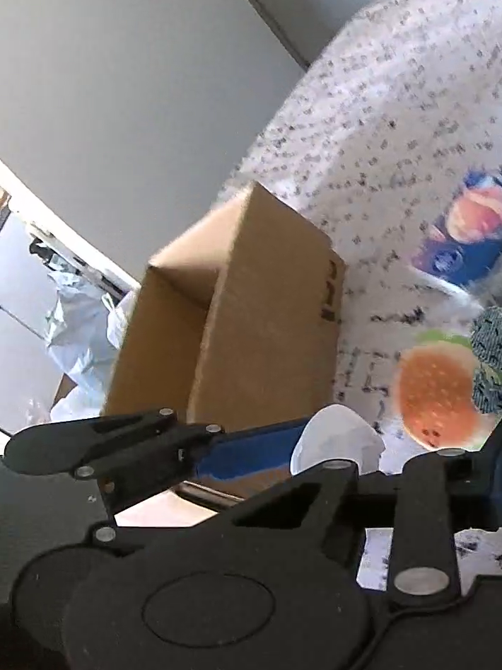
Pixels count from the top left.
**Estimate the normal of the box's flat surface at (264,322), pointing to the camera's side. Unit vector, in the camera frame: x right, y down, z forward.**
(0.57, -0.28, -0.77)

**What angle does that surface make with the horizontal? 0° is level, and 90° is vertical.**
87°

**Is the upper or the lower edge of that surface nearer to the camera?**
Lower

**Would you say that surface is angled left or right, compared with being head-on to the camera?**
Right

